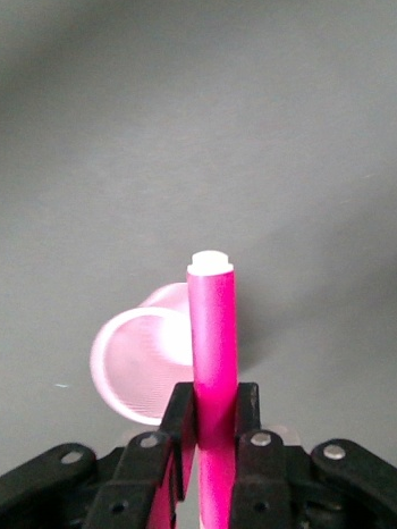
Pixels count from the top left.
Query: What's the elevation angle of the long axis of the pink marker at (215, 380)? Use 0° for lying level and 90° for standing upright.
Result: 4°
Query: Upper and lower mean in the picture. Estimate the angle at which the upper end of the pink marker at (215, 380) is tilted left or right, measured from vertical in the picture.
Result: left by 1°
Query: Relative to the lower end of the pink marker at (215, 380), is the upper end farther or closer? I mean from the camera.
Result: closer
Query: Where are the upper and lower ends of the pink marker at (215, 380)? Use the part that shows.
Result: (213, 251) and (217, 528)
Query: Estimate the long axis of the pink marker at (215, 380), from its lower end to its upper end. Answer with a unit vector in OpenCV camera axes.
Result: (-0.02, -1.00, -0.09)
